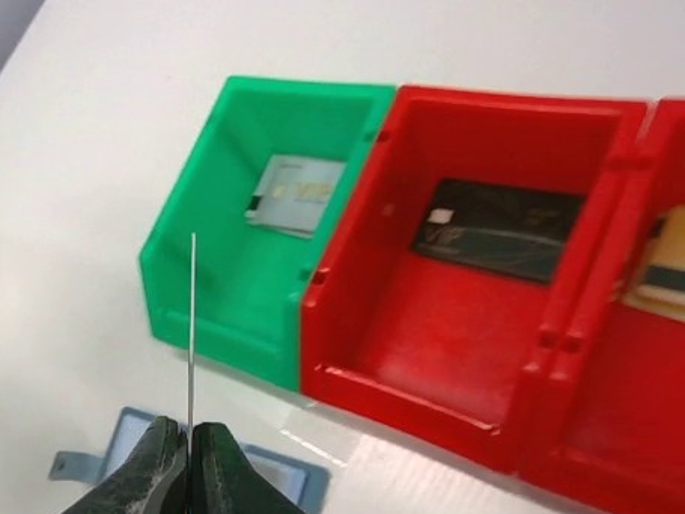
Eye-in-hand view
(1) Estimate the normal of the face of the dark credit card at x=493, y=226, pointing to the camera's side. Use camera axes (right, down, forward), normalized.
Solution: [-0.29, -0.43, -0.86]
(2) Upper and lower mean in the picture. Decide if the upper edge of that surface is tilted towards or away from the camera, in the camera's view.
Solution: Away.
